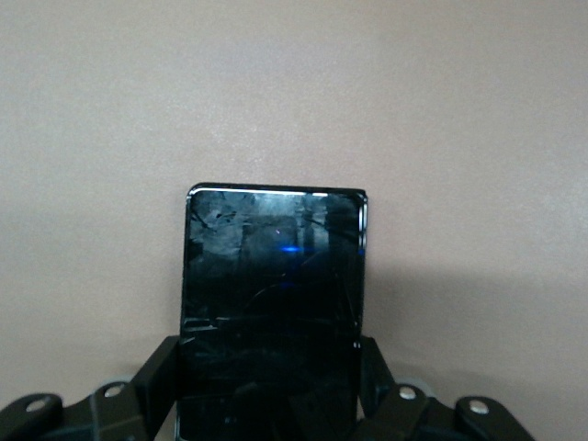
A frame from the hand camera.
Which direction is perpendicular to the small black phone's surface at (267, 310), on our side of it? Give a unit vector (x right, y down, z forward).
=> [0.00, -0.04, -1.00]
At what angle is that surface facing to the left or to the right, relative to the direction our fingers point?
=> 0 degrees
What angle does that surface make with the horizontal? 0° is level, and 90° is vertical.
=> 2 degrees
